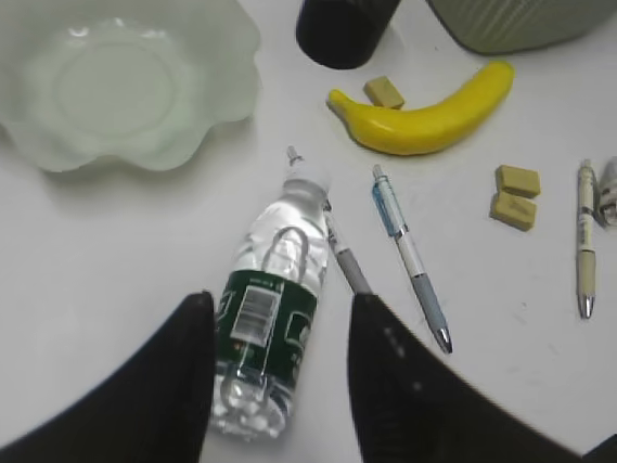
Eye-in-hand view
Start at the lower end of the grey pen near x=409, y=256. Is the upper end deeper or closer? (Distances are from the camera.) deeper
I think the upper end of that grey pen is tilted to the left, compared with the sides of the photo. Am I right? yes
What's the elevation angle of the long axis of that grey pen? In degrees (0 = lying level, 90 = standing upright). 1 degree
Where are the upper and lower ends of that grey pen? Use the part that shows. x=372, y=167 and x=450, y=352
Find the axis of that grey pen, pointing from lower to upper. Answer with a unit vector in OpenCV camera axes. (-0.31, -0.91, 0.29)
